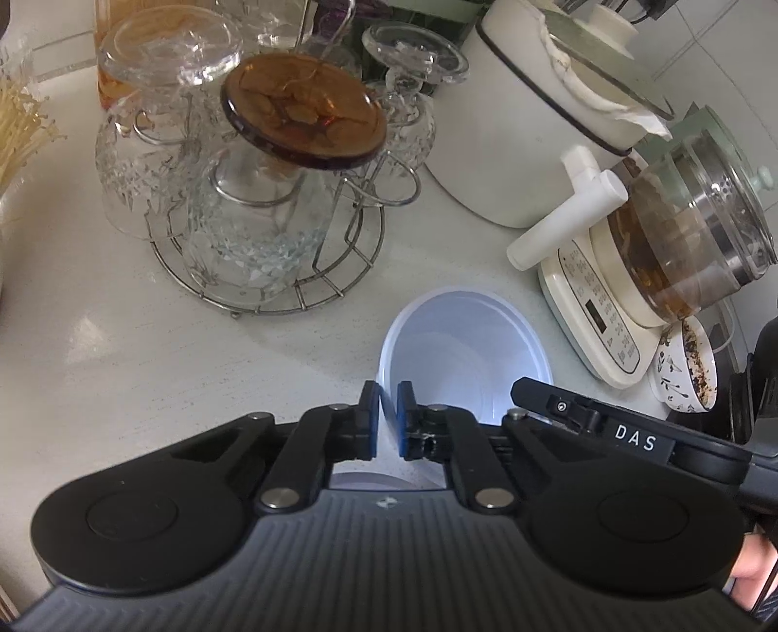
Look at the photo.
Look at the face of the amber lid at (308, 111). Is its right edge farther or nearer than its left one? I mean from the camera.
Farther.
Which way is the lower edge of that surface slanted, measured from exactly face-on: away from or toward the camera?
Toward the camera.
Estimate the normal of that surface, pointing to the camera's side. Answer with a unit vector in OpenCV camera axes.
(0.48, -0.27, -0.84)
